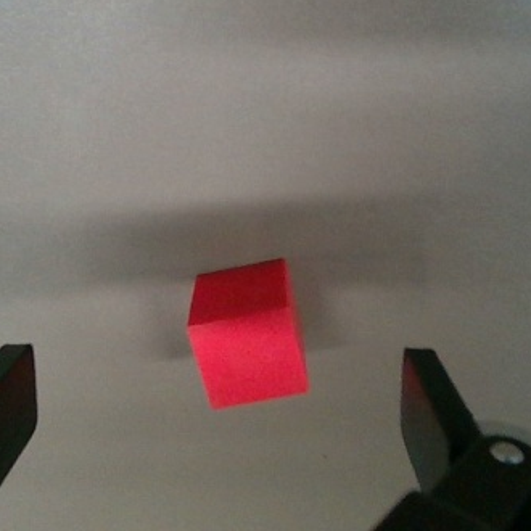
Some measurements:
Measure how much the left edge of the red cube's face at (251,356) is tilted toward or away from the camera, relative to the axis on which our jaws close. 0 degrees
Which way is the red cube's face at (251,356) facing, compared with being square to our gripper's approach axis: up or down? Down
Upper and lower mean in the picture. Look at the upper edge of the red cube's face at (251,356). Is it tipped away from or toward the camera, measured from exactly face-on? Toward
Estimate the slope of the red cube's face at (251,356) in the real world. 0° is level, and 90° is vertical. 3 degrees
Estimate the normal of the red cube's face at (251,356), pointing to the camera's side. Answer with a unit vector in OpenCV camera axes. x=0.01, y=0.43, z=-0.90
